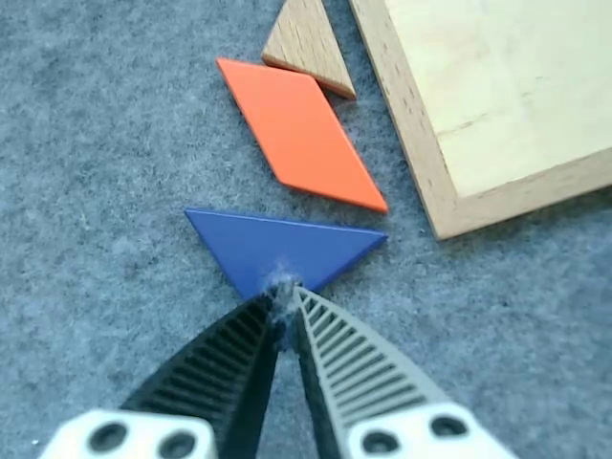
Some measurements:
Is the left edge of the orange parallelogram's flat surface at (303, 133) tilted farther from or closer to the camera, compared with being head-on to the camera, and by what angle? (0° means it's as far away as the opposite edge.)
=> Farther by 12°.
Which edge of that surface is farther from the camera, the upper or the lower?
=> Upper.
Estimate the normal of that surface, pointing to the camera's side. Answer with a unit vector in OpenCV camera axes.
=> (-0.19, -0.08, -0.98)
